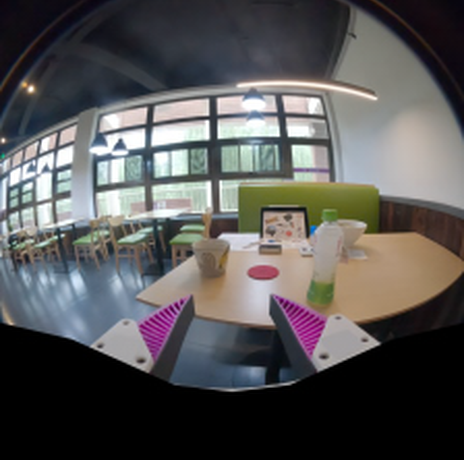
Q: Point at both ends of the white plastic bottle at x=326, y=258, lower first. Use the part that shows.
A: x=317, y=305 and x=330, y=209
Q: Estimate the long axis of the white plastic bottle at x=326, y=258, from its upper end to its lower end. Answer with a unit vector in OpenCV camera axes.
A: (0.04, 0.98, 0.22)
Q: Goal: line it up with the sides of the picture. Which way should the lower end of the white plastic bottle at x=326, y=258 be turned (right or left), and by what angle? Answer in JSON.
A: {"turn": "right", "degrees": 7}
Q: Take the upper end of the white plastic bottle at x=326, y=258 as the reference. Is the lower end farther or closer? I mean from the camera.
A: farther
